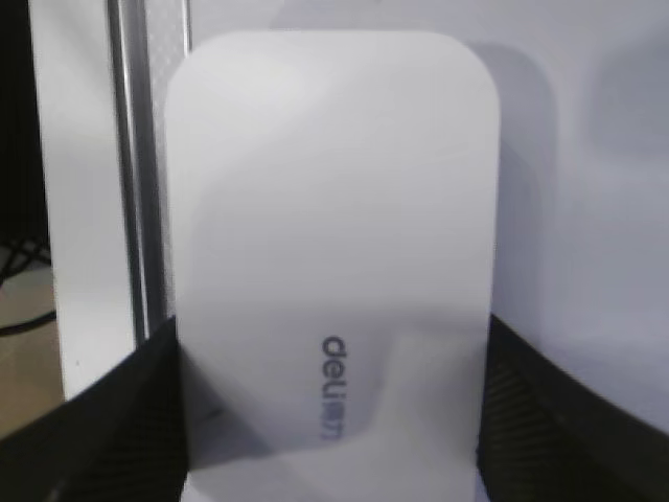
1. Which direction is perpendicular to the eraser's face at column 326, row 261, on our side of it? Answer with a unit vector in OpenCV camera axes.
(0.00, 0.26, -0.97)
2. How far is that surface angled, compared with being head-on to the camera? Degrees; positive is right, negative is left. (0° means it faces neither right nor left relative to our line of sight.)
-1
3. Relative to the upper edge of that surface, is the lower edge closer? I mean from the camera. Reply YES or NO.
NO
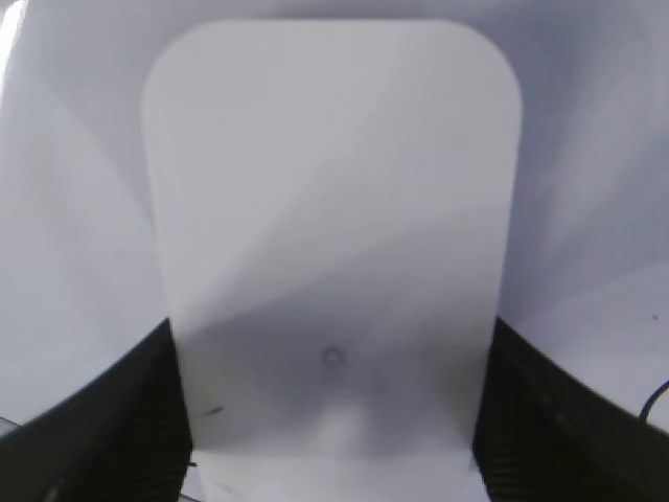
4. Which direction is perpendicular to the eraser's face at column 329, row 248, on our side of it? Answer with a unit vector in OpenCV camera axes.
(-0.01, 0.40, -0.92)
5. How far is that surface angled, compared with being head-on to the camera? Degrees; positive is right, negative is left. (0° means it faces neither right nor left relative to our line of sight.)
-1
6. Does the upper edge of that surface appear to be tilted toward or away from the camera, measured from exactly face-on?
toward the camera
